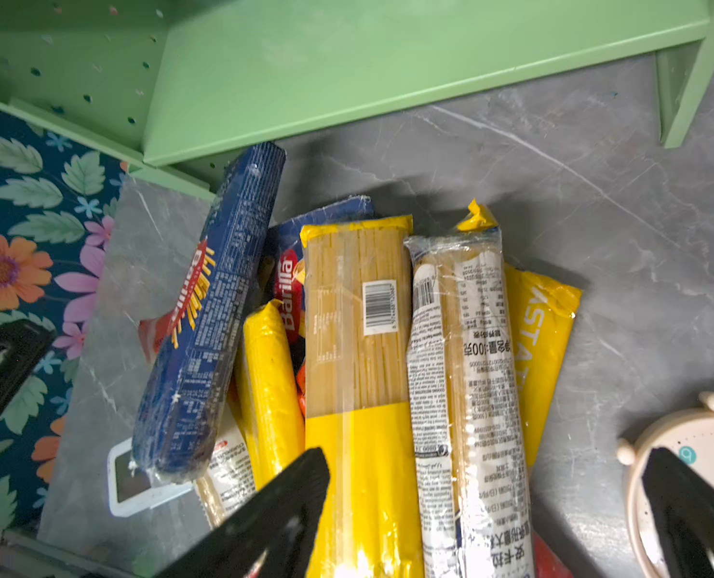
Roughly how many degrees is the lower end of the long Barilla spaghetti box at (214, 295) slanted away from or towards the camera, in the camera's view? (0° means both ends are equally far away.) towards the camera by 12 degrees
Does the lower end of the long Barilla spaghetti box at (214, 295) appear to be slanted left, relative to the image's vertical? yes
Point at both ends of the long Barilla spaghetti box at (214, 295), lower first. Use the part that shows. (154, 484) and (263, 139)
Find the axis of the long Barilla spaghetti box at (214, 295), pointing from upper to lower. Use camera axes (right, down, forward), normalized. [-0.16, 0.95, -0.25]
